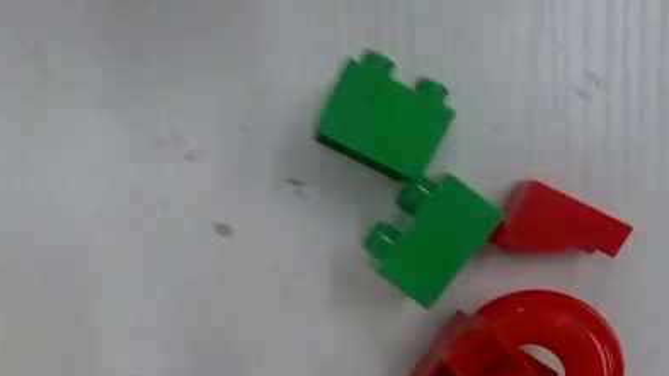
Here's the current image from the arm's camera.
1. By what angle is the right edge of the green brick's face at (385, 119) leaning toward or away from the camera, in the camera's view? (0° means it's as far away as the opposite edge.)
6 deg away
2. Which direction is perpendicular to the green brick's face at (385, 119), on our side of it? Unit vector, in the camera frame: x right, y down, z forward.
x=0.03, y=-0.05, z=-1.00
